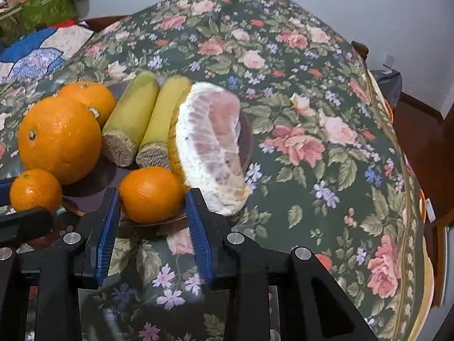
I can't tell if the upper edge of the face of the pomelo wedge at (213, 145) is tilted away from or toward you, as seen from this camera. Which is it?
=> Away from me.
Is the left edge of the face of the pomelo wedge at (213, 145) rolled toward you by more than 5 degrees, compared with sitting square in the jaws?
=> Yes.
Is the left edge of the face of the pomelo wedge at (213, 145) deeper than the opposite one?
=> No.
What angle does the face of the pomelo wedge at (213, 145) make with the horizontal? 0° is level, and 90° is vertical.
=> 24 degrees.
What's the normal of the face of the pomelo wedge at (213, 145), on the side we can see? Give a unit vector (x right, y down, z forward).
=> [0.54, -0.45, -0.71]
